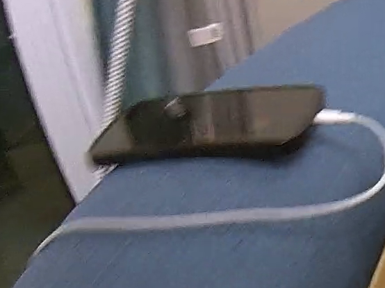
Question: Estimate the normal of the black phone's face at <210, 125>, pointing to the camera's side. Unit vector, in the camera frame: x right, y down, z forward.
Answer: [-0.27, -0.84, -0.47]

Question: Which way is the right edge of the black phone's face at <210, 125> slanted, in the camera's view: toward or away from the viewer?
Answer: Toward

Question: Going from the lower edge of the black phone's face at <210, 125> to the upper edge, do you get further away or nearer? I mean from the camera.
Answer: Further away

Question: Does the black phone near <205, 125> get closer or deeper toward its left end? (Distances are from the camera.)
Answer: Deeper

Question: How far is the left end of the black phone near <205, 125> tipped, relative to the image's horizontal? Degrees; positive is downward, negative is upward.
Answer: 6

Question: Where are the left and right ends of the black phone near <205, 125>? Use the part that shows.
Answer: <88, 142> and <325, 118>

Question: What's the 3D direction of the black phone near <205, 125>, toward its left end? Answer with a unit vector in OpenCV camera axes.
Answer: [-0.90, 0.04, 0.43]

